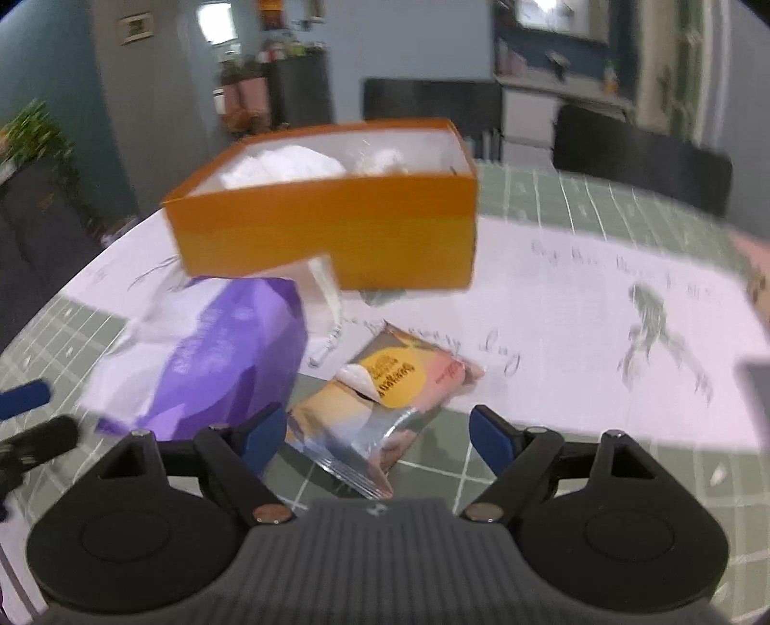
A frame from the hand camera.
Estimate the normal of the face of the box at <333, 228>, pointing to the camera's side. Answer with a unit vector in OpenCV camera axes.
(-0.07, 0.67, -0.74)
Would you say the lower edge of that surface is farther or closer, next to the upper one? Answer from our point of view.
Farther
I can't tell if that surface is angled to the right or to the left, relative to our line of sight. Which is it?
Left
